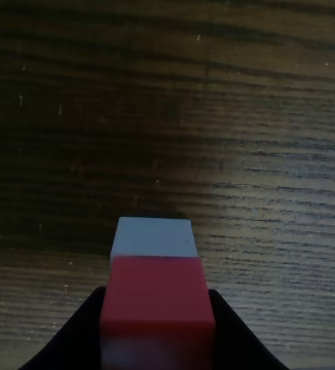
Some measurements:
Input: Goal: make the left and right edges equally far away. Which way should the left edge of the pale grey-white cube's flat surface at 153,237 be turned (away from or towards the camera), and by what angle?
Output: Turn it 5 deg away from the camera
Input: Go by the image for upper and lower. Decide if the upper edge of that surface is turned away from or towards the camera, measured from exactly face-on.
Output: Away
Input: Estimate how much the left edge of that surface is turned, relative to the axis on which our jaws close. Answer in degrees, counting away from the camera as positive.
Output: -3
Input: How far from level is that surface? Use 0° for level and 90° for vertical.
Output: 89 deg
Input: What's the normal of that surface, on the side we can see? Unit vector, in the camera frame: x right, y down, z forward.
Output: x=0.05, y=-0.95, z=-0.31
